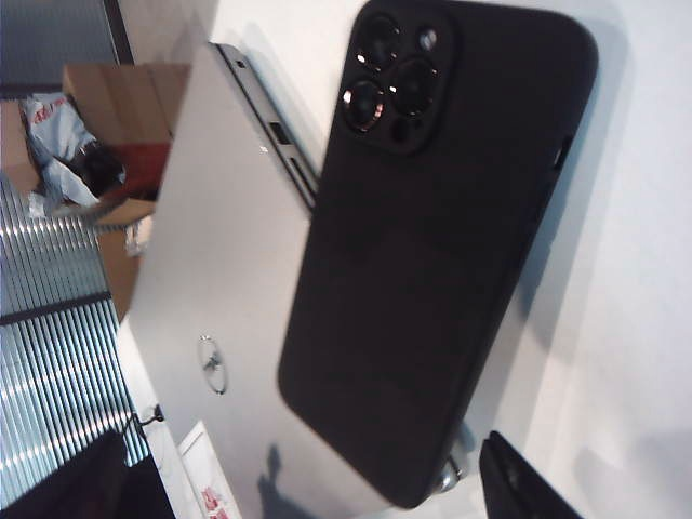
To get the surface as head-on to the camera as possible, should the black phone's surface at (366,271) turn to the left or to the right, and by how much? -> Turn it 42° right.
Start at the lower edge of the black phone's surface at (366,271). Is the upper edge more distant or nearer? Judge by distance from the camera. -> Nearer.
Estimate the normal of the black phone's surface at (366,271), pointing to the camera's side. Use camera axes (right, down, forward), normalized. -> x=-0.69, y=0.11, z=-0.71
